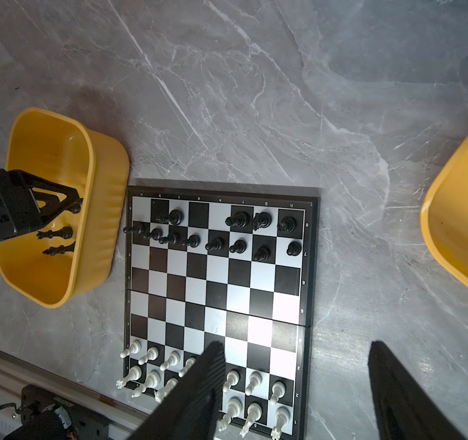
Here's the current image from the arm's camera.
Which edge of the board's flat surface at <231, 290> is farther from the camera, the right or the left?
The left edge
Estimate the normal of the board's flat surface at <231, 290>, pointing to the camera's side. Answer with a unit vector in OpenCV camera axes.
[-0.50, 0.06, -0.87]
